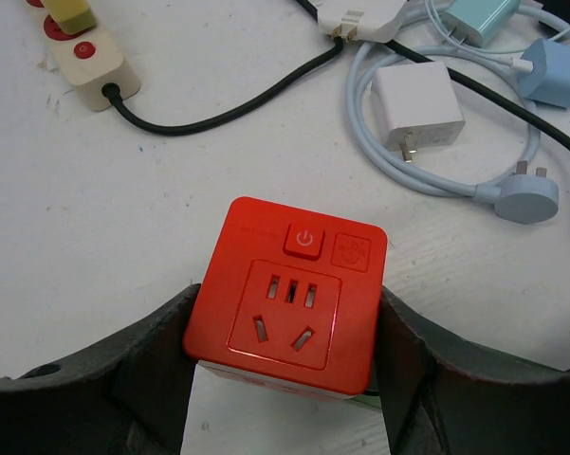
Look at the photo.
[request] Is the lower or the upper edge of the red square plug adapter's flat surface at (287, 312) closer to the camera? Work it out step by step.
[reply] Normal (right, down, forward): [-0.02, -0.39, -0.92]
Result: Lower
